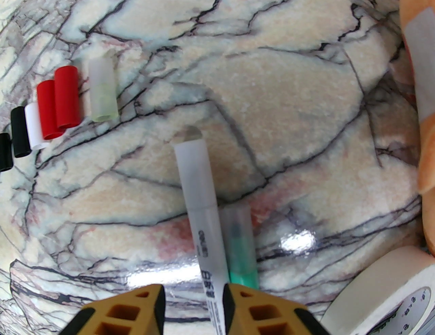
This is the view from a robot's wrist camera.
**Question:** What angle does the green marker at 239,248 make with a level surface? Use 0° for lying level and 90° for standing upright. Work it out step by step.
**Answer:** Ends: lower 245,291; upper 233,204
Axis, upper to lower (right, down, forward): [0.18, 0.98, -0.01]
Up: [-0.09, 0.09, -0.99]
Result: 5 deg

